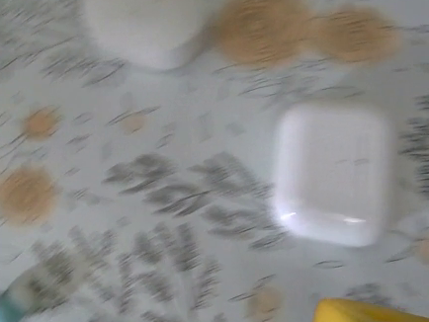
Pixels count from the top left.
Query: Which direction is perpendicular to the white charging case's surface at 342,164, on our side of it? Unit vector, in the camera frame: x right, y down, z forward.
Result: x=0.00, y=-0.27, z=-0.96
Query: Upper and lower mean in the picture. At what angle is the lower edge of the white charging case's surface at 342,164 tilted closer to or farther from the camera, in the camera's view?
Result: Closer by 15°.
